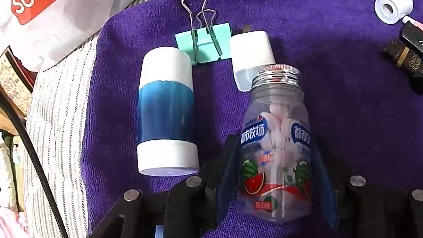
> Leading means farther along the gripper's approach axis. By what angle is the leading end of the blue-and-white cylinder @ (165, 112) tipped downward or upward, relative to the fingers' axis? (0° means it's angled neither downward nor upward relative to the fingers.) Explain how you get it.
Ends: upper (167, 46); lower (170, 176)
Axis, lower to upper (right, down, forward): [-0.12, -0.92, 0.37]
Fingers: [0.26, -0.41, 0.87]
Result: up by 47 deg
